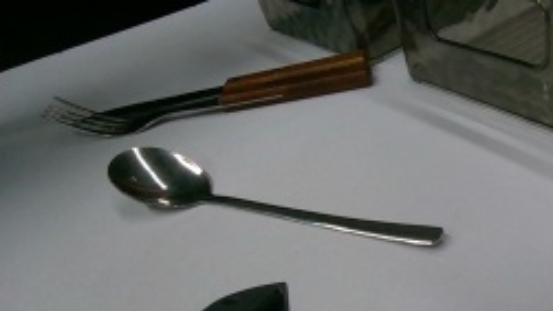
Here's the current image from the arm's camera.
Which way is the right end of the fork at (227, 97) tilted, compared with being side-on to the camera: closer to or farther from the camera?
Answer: Closer to the camera.
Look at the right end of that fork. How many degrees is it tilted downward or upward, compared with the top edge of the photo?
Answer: 12° upward.
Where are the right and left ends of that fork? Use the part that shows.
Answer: (370, 66) and (52, 133)
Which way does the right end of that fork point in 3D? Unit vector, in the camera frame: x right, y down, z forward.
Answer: (0.90, -0.22, -0.39)
